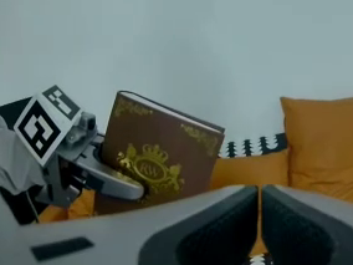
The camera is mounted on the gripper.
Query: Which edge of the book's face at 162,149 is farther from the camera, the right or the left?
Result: The left edge.
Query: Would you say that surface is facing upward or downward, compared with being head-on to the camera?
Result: Downward.
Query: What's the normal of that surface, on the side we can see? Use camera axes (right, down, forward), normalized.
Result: [-0.30, 0.24, -0.92]
